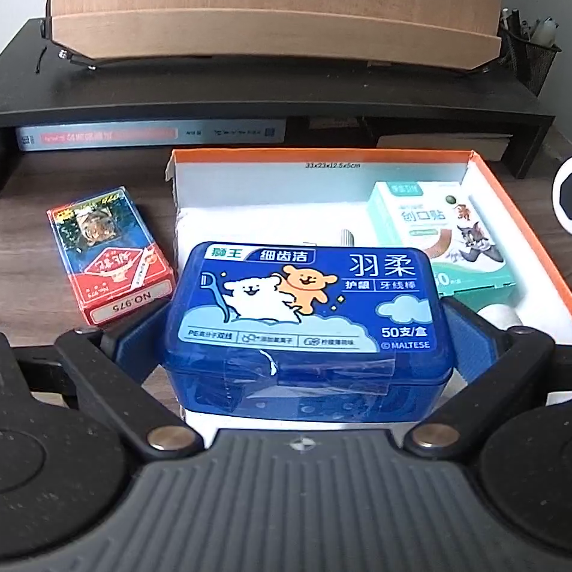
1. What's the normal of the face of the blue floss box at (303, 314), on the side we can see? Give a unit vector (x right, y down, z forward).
(-0.03, -0.71, -0.70)
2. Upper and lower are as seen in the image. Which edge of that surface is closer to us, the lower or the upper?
lower
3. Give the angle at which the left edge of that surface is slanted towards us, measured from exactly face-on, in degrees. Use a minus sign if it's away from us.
0
